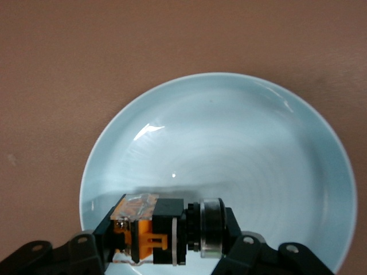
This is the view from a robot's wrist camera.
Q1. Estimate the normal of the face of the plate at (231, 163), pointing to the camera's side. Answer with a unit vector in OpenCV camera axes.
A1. x=-0.04, y=0.13, z=-0.99

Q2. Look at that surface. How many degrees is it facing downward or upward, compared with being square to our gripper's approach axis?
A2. 3 deg down

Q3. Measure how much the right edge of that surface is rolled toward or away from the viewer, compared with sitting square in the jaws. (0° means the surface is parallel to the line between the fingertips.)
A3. 2 deg toward

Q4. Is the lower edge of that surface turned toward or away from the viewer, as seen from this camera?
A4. Away

